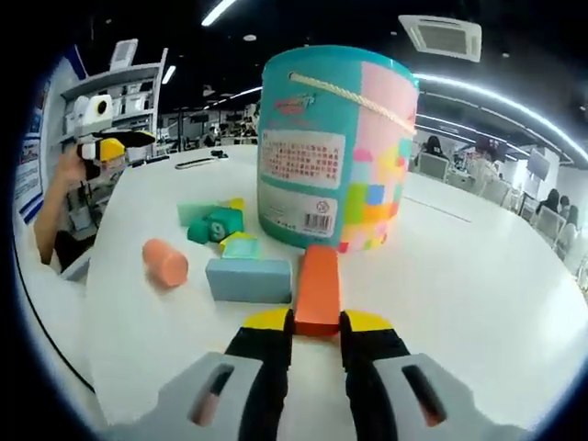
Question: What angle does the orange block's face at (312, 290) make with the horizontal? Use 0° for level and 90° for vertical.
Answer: 3 deg

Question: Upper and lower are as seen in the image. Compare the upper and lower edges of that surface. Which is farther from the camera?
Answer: upper

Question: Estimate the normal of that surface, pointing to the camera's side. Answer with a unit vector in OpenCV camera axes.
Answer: [0.10, -0.90, -0.43]

